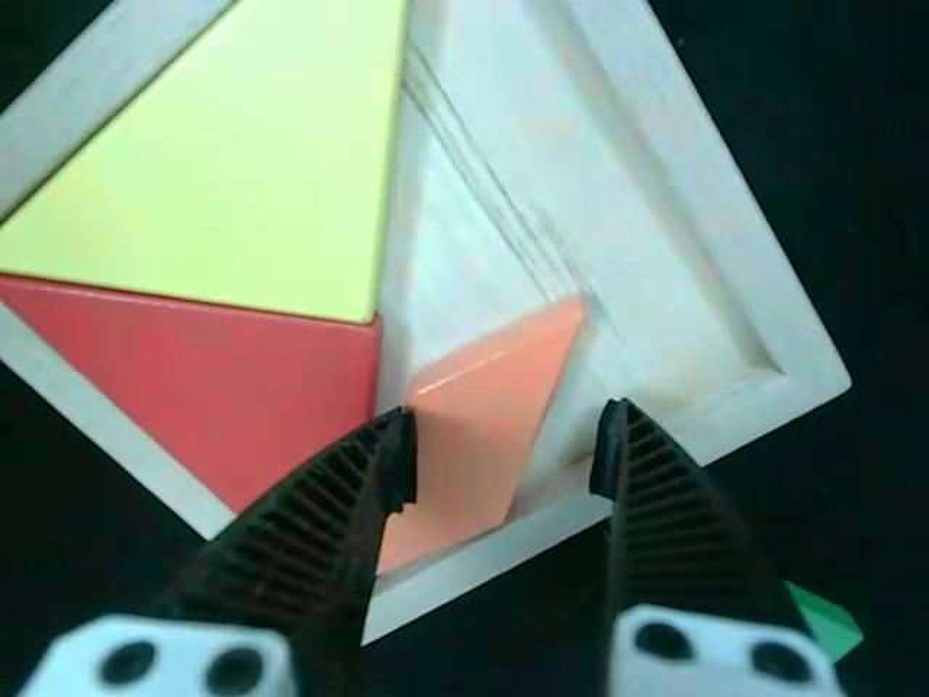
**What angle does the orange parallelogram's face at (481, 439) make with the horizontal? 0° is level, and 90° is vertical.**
3 degrees

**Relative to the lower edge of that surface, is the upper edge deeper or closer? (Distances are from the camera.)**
Closer

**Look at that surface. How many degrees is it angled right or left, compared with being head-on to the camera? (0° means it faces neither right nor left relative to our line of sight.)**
0 degrees

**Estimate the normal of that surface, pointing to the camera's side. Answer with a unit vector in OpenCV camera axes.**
[-0.02, 0.42, -0.91]

